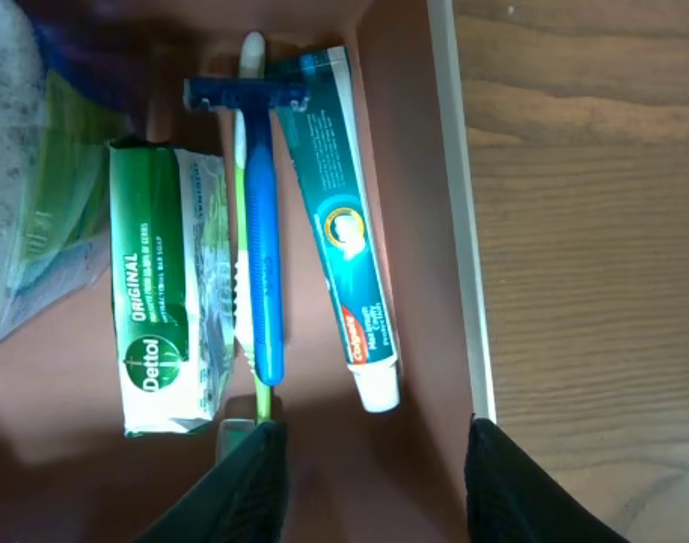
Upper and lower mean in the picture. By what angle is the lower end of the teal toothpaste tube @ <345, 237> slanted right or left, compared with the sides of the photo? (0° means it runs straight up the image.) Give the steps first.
Ends: lower <382, 411>; upper <306, 52>
Result: 12° right
